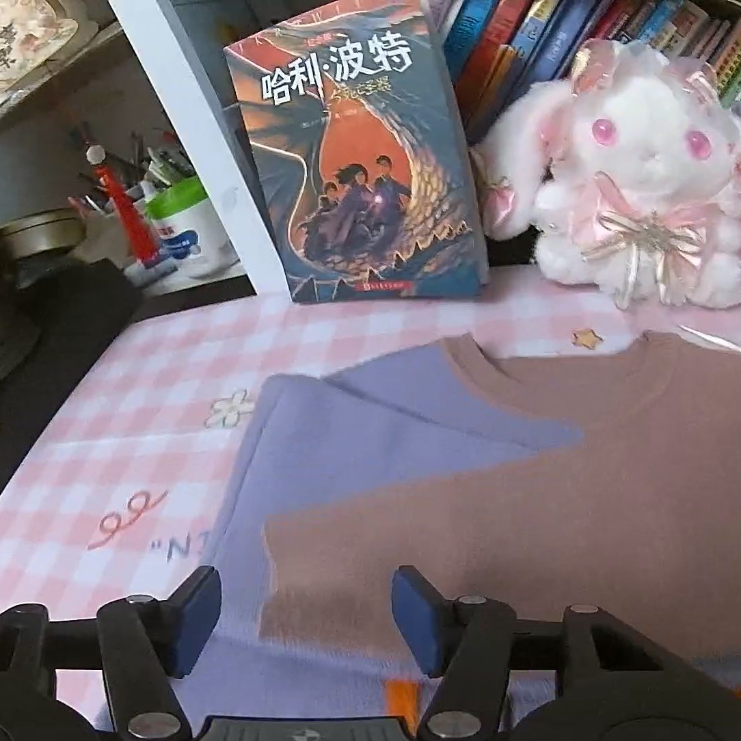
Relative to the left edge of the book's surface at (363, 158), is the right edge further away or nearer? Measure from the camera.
nearer
